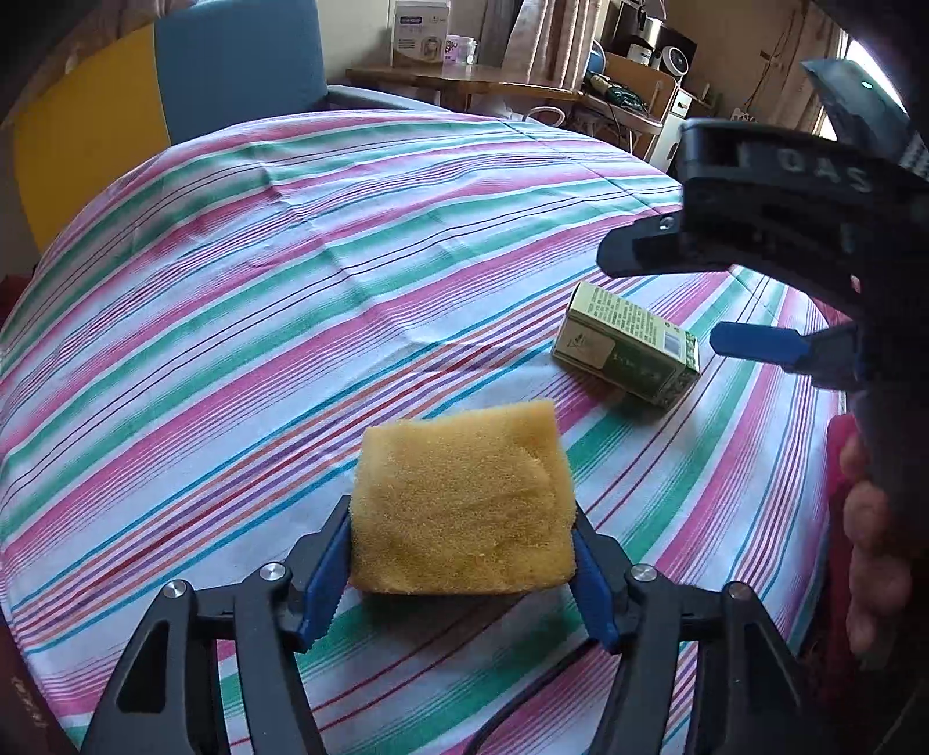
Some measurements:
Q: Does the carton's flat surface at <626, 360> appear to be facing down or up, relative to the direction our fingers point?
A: Down.
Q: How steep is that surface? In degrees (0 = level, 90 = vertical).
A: 87 deg.
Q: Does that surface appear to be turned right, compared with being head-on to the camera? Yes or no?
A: No.
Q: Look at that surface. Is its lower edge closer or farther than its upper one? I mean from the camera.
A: Farther.
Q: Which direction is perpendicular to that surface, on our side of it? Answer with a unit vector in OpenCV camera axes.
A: x=-0.43, y=0.67, z=-0.60
